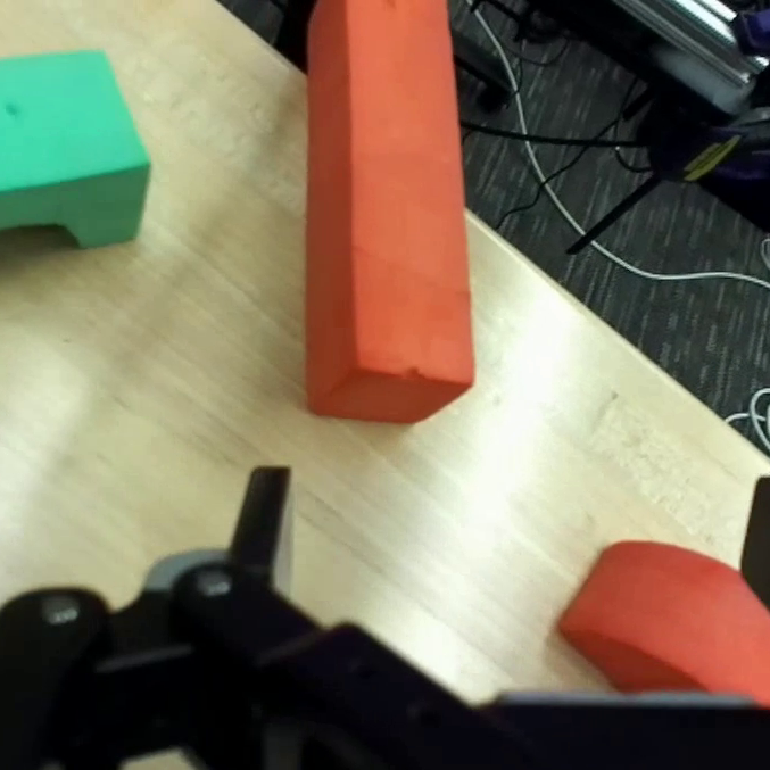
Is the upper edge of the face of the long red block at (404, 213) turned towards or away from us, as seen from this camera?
Away from us
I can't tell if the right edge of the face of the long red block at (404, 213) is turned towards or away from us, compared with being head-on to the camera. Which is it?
Away from us
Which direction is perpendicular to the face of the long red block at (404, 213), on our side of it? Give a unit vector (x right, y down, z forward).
(0.40, -0.34, -0.85)
